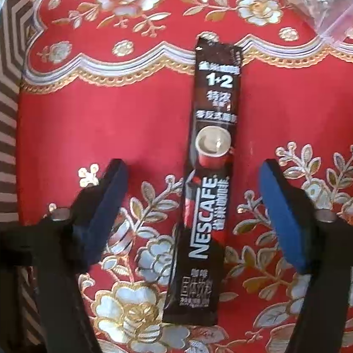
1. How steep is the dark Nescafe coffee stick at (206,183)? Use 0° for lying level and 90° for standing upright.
1°
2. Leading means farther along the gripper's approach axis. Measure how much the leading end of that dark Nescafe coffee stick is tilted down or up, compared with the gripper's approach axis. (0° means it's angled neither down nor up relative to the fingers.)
up by 54°
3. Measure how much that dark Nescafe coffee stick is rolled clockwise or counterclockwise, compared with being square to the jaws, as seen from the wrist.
clockwise by 6°
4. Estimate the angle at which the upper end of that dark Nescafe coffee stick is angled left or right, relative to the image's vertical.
right by 5°
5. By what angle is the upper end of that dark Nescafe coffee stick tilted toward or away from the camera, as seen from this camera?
away by 3°
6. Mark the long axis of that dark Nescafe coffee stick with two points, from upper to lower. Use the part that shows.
(217,39) and (192,325)
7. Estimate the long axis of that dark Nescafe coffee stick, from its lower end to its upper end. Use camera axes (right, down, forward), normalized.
(0.11, -0.99, 0.06)
